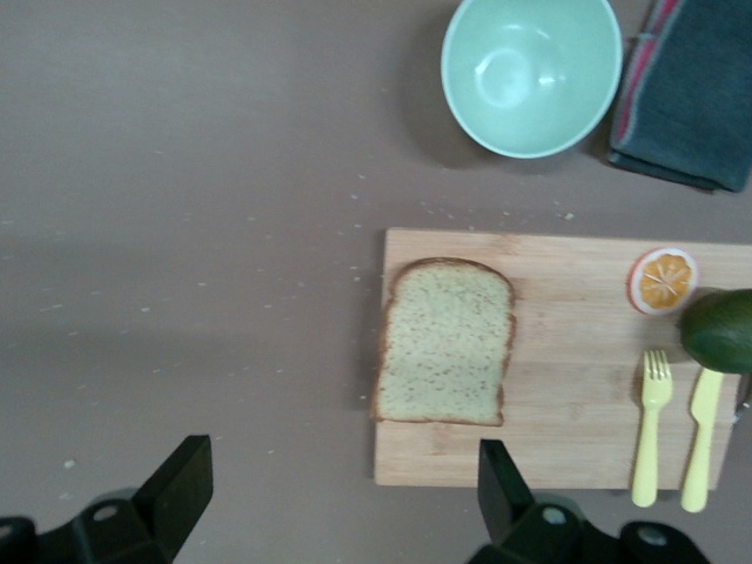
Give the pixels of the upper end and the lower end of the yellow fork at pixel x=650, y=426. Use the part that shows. x=659, y=350 and x=641, y=506
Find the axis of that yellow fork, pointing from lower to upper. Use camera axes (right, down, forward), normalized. (-0.08, -0.96, -0.28)
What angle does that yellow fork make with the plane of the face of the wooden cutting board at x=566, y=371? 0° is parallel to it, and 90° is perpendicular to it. 2 degrees
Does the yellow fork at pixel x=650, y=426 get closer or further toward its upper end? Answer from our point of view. closer
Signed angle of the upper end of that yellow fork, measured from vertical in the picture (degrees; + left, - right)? -6
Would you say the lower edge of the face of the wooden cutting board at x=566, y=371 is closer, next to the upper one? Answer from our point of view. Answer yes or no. no
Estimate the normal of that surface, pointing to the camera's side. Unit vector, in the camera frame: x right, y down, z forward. (0.00, 0.24, -0.97)
